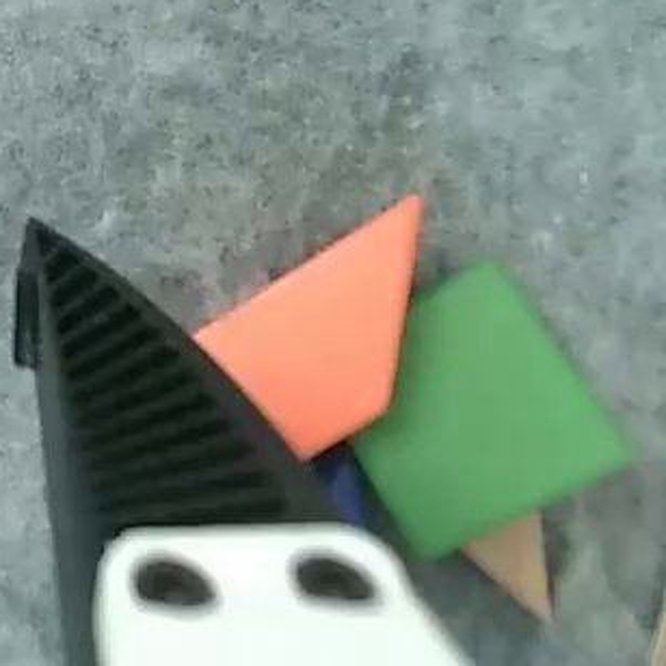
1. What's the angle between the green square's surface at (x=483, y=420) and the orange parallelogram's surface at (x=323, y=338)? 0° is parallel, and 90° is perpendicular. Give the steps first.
Normal (right, down, forward): x=0.01, y=-0.10, z=-0.99
Other normal: x=-0.08, y=-0.10, z=-0.99
Result: 5 degrees
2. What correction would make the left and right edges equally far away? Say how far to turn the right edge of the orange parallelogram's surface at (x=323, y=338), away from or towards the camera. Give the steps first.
Normal (right, down, forward): x=-0.08, y=-0.10, z=-0.99
Result: turn it 5 degrees away from the camera
